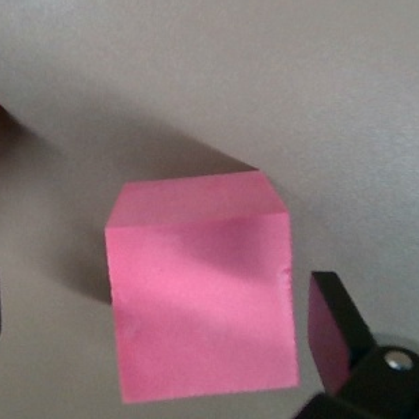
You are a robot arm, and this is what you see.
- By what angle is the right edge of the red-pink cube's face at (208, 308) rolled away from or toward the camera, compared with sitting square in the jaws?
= 1° away
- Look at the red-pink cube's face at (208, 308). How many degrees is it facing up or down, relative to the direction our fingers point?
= 0°
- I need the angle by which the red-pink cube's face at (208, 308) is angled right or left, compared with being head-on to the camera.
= 3° right
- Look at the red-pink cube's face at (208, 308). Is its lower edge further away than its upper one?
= yes
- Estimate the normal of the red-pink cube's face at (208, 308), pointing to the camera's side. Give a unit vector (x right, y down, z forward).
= (0.06, 0.30, -0.95)
